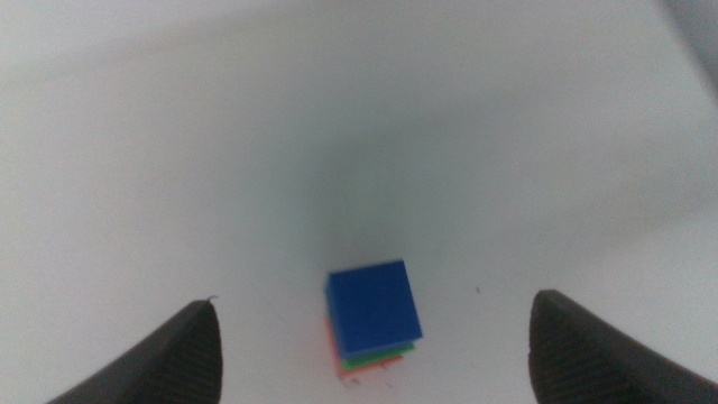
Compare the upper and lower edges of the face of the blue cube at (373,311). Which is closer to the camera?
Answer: The lower edge
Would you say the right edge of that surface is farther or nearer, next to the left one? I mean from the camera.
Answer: Farther
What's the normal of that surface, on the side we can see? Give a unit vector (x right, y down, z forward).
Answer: [0.12, -0.36, -0.92]
